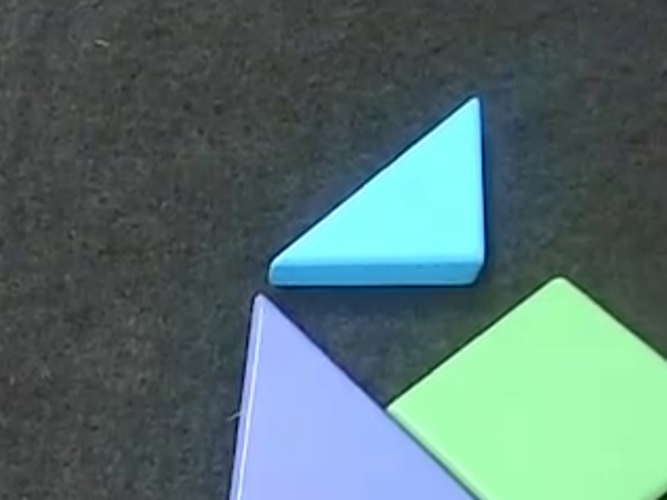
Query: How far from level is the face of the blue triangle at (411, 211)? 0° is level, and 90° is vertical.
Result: 2 degrees.
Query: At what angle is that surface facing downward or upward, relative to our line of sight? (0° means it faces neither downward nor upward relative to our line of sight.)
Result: Upward by 35 degrees.
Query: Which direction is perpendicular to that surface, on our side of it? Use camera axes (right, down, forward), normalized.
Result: [0.07, -0.54, -0.84]
